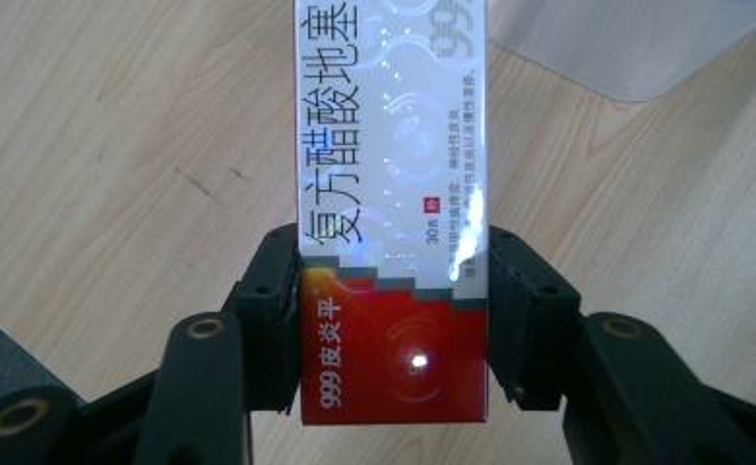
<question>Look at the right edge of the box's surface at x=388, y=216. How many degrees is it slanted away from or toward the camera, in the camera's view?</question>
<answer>4° away.</answer>
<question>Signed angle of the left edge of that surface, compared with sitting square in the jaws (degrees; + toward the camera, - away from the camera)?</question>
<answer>-2</answer>
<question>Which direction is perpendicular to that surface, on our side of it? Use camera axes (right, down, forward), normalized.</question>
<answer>x=0.05, y=0.02, z=-1.00</answer>
